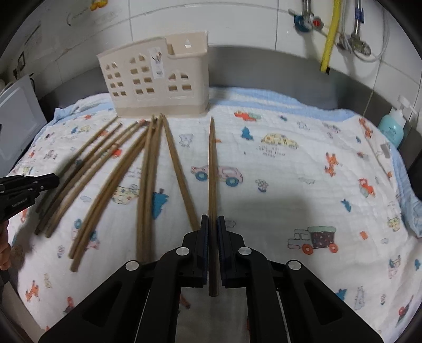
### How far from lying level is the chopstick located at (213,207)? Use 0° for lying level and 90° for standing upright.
3°

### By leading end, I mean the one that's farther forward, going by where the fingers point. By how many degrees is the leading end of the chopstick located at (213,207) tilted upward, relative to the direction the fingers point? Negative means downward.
33

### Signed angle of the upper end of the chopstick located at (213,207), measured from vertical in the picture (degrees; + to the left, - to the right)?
1

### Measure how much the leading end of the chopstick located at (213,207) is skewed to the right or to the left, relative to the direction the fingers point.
0°

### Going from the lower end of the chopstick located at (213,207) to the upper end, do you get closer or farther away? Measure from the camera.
farther away

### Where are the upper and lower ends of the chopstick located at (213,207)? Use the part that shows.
(211,117) and (213,296)

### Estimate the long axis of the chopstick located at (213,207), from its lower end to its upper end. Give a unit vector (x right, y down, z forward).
[0.00, -0.71, 0.70]

